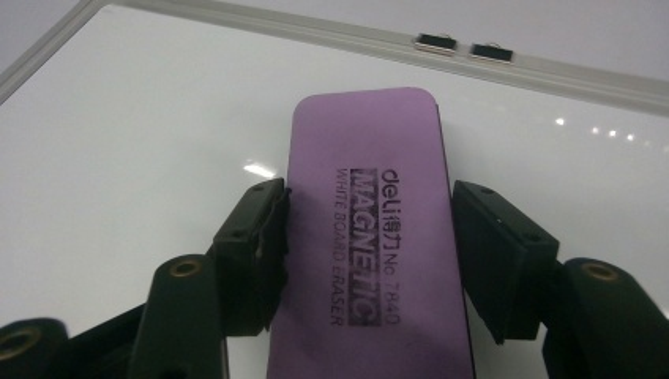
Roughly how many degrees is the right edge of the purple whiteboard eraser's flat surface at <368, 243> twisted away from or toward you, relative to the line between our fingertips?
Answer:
9 degrees toward.
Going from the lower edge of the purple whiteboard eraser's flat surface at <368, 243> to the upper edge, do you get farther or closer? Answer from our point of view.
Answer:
Farther.
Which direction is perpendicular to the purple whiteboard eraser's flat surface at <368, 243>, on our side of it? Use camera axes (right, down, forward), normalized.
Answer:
x=-0.14, y=-0.40, z=-0.91
